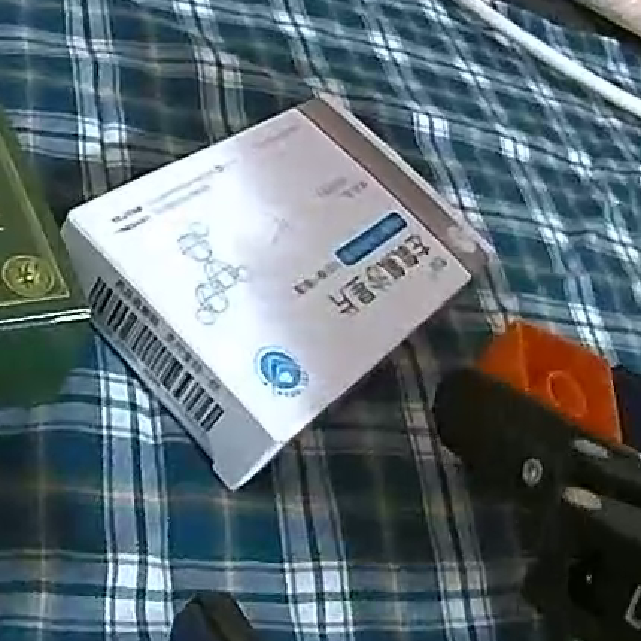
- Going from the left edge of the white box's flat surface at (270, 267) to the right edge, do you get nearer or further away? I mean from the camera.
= further away
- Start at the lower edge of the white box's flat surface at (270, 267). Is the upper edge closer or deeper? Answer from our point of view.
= deeper
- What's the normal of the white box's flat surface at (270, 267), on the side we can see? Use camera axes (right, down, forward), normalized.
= (0.46, -0.58, -0.67)
